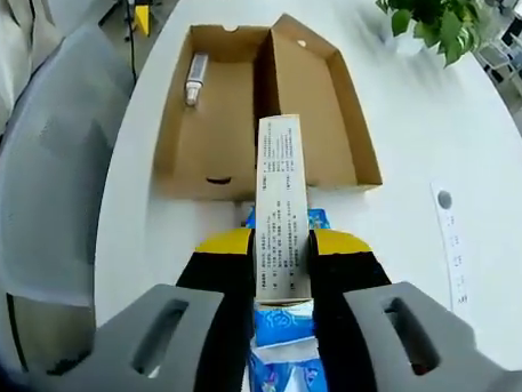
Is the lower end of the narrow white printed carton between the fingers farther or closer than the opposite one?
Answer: closer
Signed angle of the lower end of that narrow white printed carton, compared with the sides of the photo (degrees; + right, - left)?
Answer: 1
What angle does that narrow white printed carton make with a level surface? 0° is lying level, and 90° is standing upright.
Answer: 7°
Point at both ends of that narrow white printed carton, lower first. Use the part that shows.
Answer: (x=282, y=305) and (x=279, y=114)
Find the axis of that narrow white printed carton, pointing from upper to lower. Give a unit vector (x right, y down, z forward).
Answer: (-0.03, 0.91, -0.42)
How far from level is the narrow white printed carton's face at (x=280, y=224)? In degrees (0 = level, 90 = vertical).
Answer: 14°
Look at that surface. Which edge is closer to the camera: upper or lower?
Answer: the lower edge
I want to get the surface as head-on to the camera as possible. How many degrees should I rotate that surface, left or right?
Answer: turn it 3° right
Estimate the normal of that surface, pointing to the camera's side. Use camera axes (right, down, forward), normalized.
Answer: (-0.11, -0.42, -0.90)
